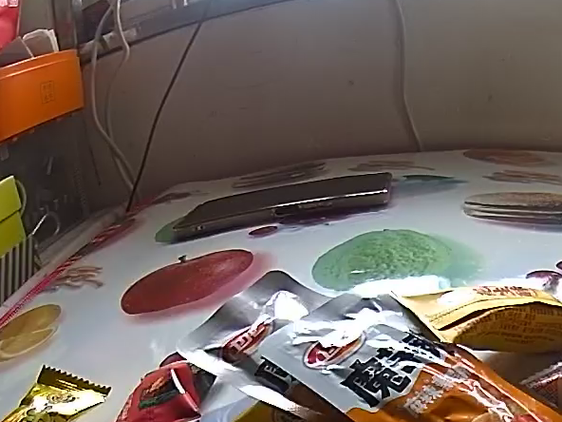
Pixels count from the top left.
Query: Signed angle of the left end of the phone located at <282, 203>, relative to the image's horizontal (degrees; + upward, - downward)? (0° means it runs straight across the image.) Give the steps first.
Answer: Ends: left <172, 226>; right <393, 189>
Result: -9
